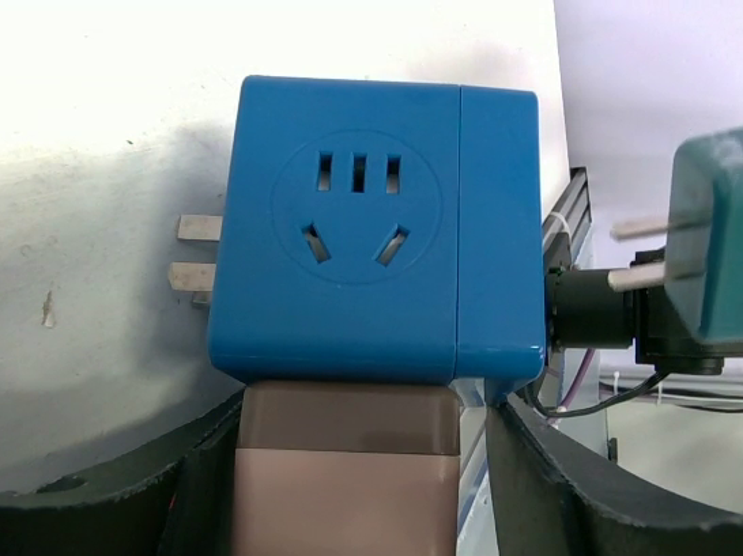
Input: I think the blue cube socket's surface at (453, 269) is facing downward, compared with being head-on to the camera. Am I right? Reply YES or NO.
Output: NO
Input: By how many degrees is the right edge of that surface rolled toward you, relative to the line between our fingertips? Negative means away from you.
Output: -3
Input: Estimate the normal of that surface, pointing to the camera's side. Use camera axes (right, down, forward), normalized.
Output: x=-0.02, y=-0.35, z=-0.94
